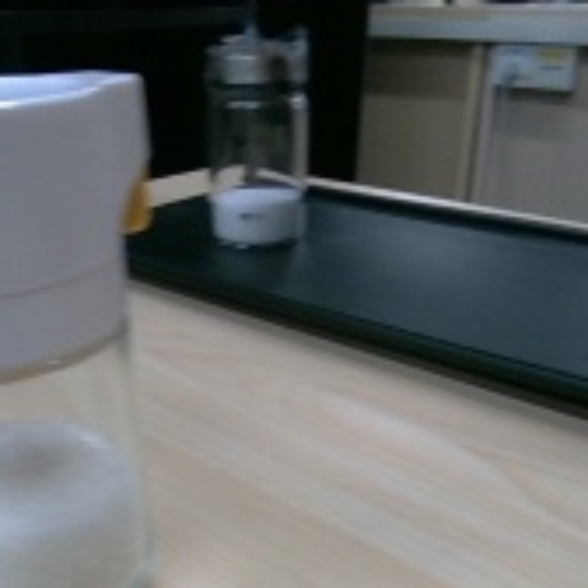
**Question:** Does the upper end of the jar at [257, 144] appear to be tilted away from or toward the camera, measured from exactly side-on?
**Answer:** Toward

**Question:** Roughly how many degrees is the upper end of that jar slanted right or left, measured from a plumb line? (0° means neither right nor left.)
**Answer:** 1° right

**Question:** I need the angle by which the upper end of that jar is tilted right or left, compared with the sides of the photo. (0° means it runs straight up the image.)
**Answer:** 0°

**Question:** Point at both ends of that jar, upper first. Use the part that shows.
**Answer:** [258, 32] and [256, 247]

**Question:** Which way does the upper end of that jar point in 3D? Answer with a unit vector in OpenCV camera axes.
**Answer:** (0.03, -0.94, -0.33)

